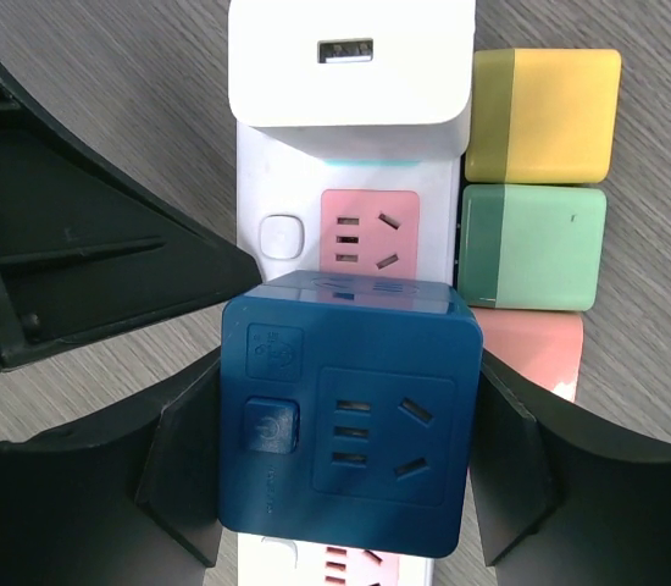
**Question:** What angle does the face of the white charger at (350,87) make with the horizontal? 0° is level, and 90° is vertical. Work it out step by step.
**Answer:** Normal (right, down, forward): [-0.25, 0.13, -0.96]
Up: [-0.28, 0.15, -0.95]
Result: 2 degrees.

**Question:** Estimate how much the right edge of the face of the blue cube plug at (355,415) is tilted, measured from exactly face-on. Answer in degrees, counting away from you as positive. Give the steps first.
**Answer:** Normal (right, down, forward): [-0.14, 0.14, -0.98]
Result: -6

